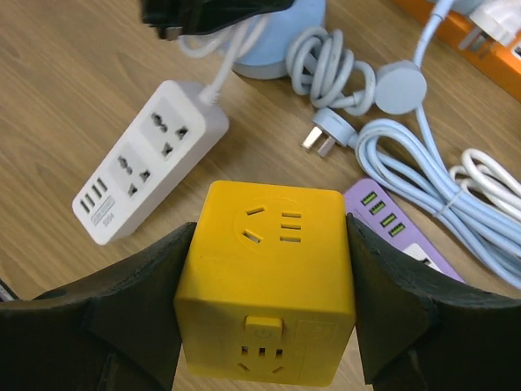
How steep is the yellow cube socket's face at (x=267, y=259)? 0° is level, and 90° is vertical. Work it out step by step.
Normal (right, down, forward): (0.03, -0.70, -0.71)
Up: (-0.19, 0.02, -0.98)
Result: 47°
